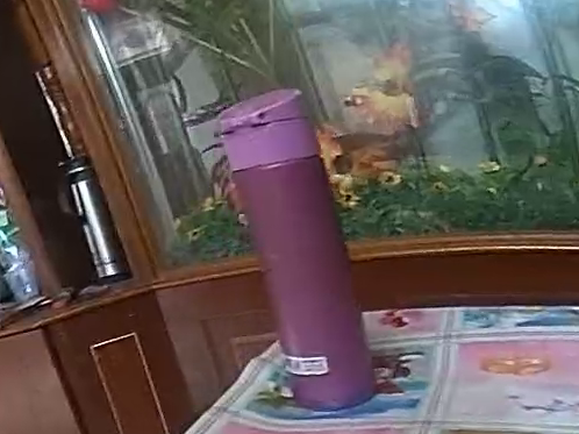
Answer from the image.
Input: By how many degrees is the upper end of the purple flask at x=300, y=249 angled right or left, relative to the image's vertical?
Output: left by 15 degrees
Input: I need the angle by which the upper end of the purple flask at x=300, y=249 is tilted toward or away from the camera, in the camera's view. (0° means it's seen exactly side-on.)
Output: toward by 8 degrees
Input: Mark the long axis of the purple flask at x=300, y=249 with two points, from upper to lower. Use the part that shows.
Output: x=252, y=94 and x=337, y=409
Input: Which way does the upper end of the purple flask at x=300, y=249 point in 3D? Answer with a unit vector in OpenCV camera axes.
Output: [-0.23, -0.97, -0.09]
